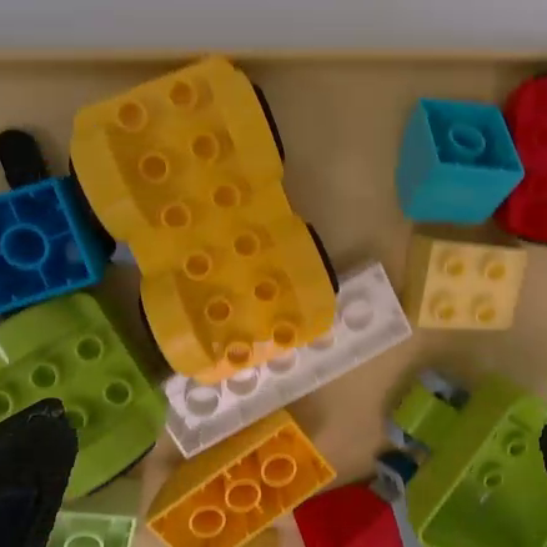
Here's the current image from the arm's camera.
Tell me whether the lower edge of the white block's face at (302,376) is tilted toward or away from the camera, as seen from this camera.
away from the camera
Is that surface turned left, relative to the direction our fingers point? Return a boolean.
false
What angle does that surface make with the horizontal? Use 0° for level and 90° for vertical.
2°
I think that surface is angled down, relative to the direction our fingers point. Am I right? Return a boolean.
false
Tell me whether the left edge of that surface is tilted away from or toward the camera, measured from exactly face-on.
toward the camera
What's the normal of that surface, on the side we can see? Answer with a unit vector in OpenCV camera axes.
(0.09, 0.29, -0.95)
